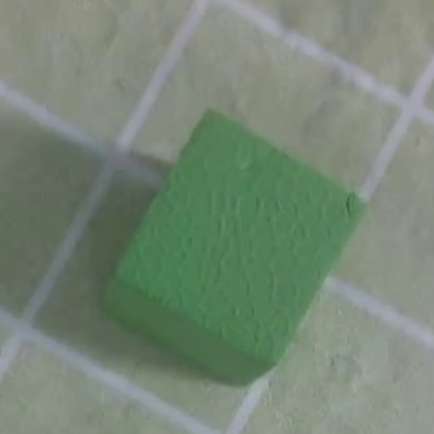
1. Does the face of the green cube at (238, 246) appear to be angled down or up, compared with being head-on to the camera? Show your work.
Normal (right, down, forward): [0.16, -0.24, -0.96]
Result: Up.
